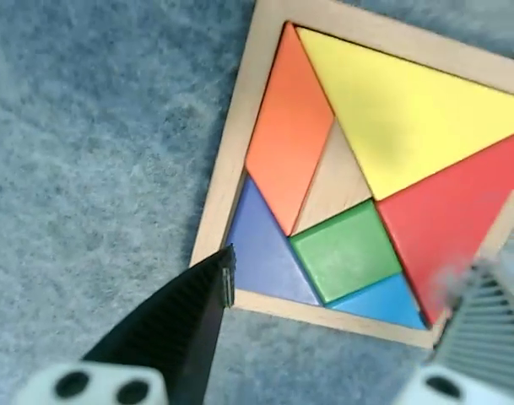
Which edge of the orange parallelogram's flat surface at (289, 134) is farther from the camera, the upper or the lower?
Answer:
The lower edge
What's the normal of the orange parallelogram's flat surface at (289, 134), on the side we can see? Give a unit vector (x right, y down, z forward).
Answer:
x=0.05, y=0.36, z=-0.93
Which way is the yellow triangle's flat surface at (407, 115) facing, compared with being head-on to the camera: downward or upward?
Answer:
Downward
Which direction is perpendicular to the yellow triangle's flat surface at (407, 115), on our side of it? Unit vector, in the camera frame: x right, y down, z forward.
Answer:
x=0.06, y=0.34, z=-0.94
